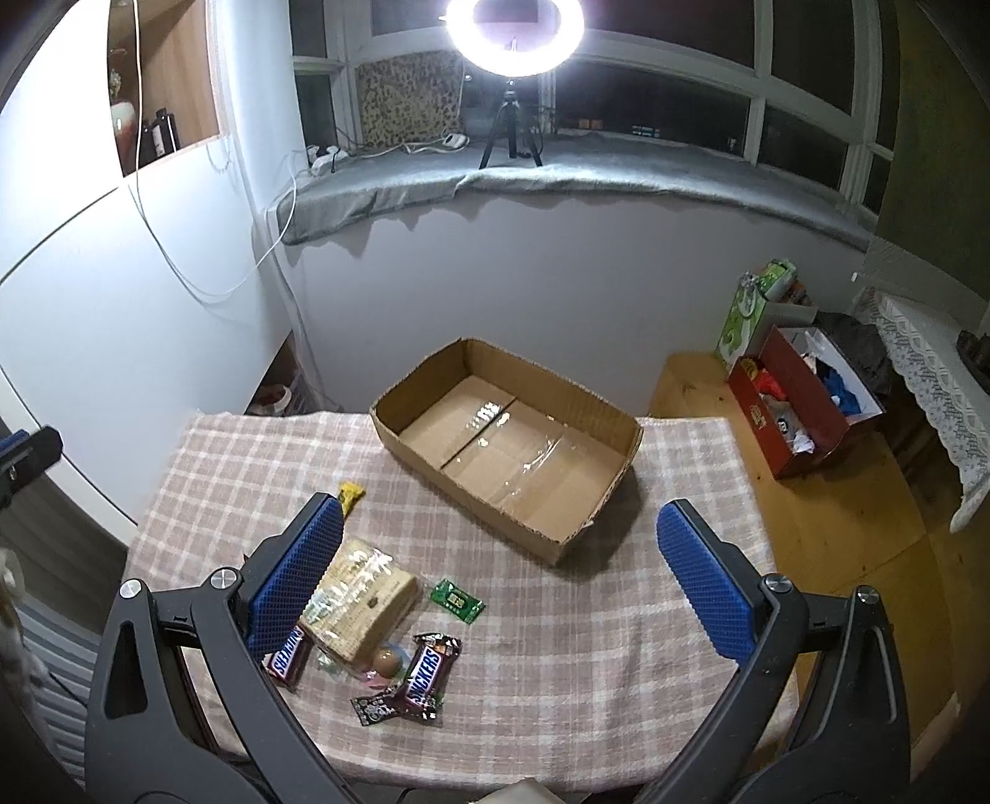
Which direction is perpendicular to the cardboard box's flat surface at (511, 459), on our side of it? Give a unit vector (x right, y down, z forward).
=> (-0.04, -0.68, -0.73)
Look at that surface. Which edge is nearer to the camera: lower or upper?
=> the lower edge
